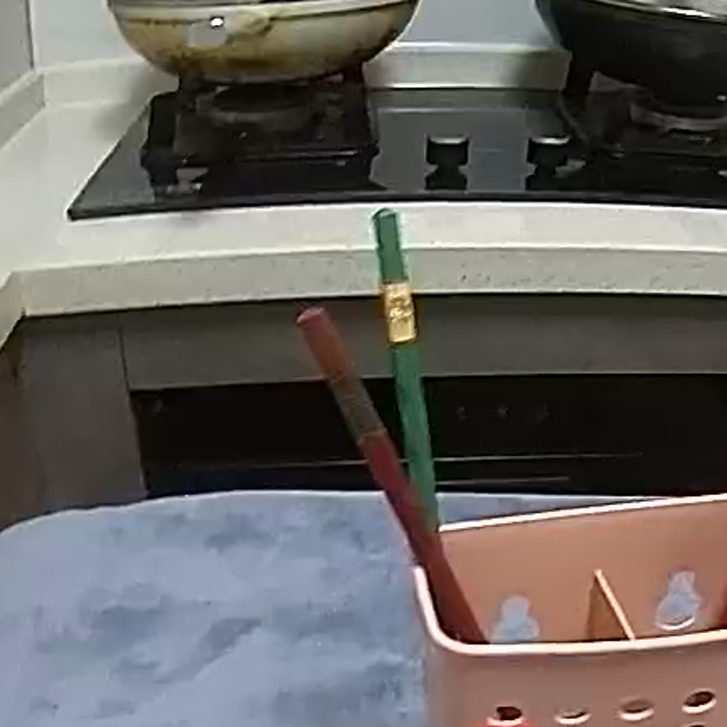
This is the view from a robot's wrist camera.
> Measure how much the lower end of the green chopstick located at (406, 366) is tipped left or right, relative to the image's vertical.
8° right.
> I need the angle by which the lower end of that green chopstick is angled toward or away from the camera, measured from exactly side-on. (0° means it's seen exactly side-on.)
7° away from the camera.
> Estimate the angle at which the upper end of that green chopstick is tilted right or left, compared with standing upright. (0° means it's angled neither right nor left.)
7° left.
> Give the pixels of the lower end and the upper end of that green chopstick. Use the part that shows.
(428, 525) and (384, 207)
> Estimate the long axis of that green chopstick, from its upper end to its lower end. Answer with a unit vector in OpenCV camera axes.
[0.15, 0.98, 0.10]
